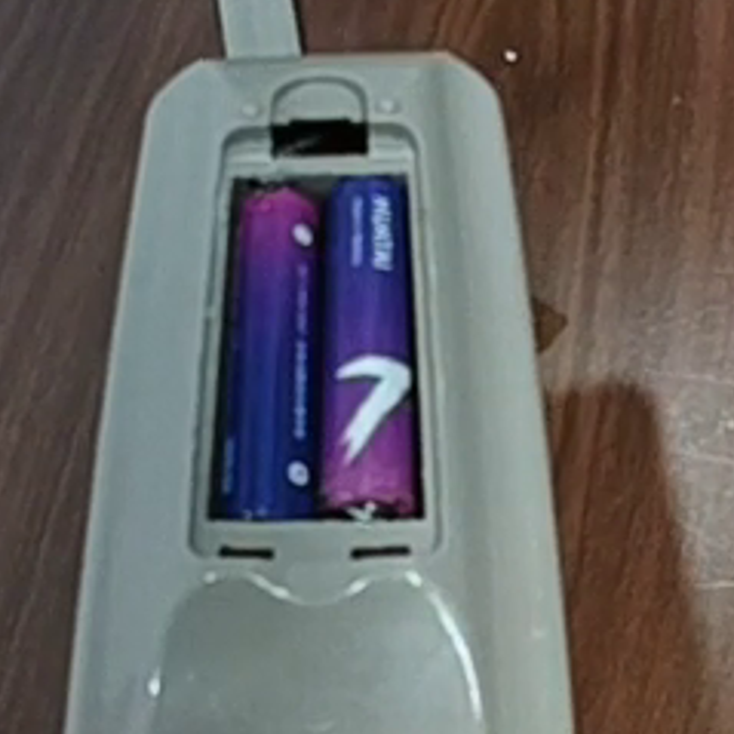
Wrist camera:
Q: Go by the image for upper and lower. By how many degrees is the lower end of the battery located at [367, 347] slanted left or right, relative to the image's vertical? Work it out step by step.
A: Ends: lower [361, 517]; upper [371, 176]
Result: 2° left
